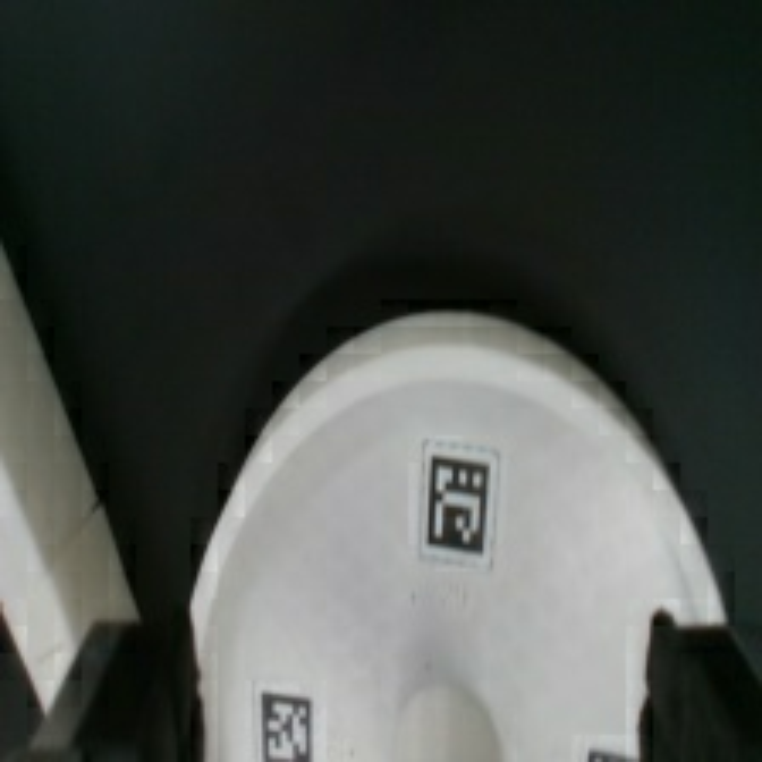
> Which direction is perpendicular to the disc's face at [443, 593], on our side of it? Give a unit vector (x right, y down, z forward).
x=-0.11, y=0.37, z=-0.92
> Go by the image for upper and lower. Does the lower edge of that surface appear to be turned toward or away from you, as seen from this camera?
away
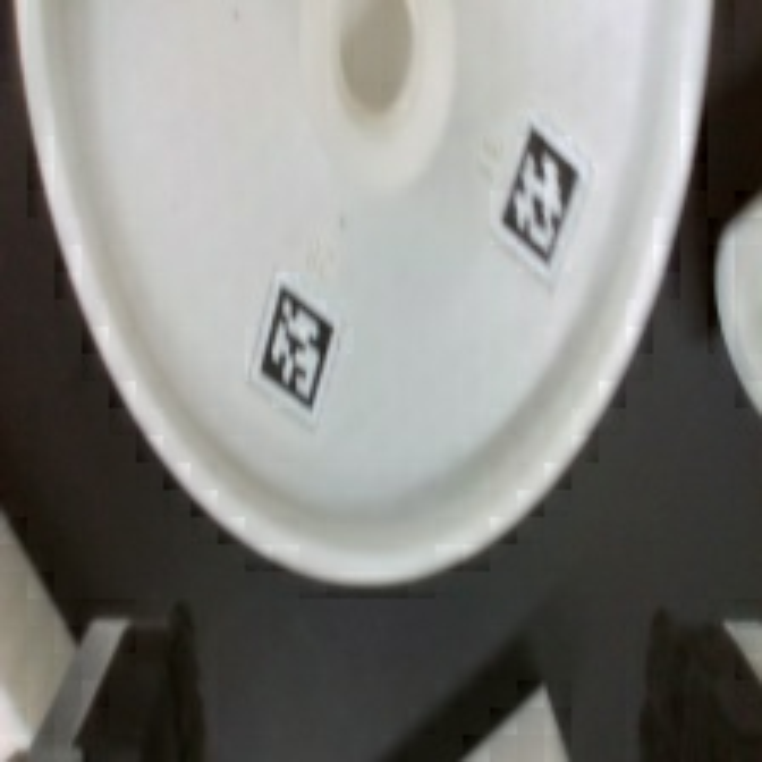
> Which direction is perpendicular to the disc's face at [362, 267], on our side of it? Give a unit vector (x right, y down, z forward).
x=0.06, y=0.36, z=-0.93
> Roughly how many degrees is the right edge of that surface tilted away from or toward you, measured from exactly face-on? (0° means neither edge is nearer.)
1° away
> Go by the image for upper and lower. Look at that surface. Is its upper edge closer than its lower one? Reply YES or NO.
YES
